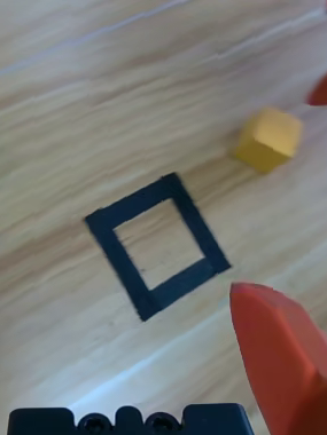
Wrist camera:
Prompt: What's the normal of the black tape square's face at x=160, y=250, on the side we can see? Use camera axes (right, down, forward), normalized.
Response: (0.37, -0.30, -0.88)

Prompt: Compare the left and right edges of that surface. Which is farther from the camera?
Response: the right edge

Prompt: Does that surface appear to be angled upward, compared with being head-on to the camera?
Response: yes

